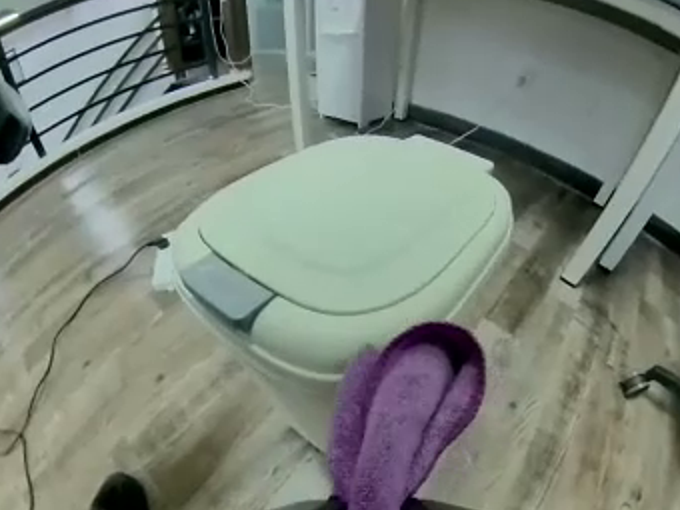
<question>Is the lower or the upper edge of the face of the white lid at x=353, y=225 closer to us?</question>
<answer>the lower edge</answer>
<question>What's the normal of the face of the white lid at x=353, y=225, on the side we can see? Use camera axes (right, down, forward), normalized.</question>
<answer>x=-0.02, y=-0.77, z=-0.64</answer>
